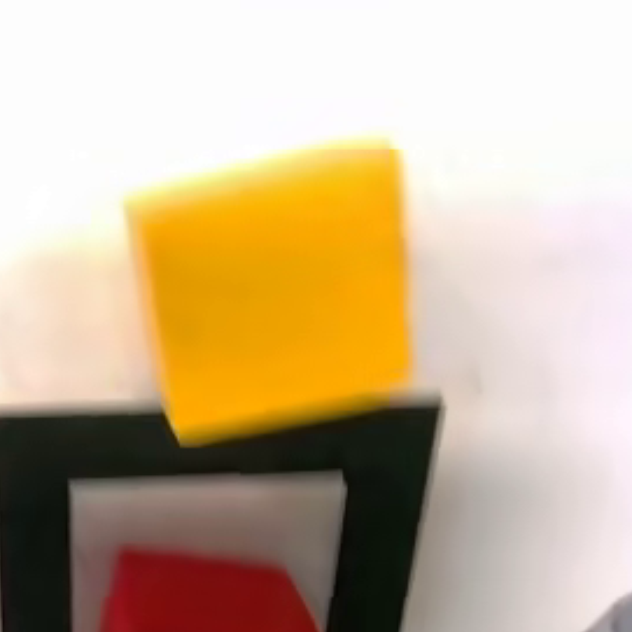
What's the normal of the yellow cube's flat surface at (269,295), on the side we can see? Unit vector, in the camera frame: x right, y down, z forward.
x=0.26, y=0.21, z=-0.94
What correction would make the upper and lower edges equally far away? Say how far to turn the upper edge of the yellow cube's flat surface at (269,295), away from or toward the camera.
turn it 11° away from the camera
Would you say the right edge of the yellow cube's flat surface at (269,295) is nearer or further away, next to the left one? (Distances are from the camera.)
further away
